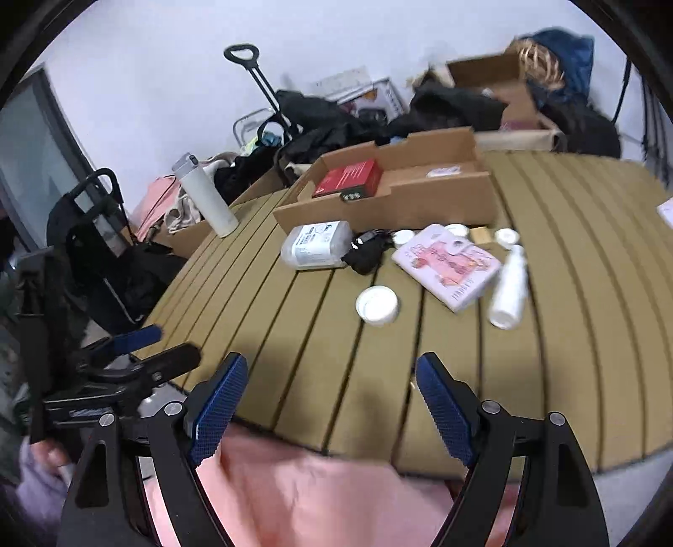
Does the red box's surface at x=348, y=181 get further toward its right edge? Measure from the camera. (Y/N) N
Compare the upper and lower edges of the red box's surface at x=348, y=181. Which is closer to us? the lower edge
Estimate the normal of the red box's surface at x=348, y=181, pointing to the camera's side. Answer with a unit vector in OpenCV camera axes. (-0.38, -0.67, -0.63)
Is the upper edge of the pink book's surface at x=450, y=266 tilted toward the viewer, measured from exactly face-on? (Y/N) N
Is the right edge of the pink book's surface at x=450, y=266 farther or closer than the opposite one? closer
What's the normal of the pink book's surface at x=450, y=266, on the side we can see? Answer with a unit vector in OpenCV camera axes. (-0.43, -0.63, -0.65)
